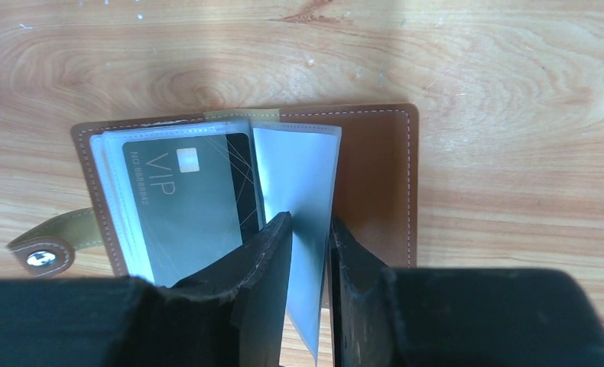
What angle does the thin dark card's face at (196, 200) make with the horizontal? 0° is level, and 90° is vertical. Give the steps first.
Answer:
Normal (right, down, forward): x=0.11, y=0.31, z=-0.95
Up: x=-0.26, y=0.33, z=-0.91
Result: 21°.
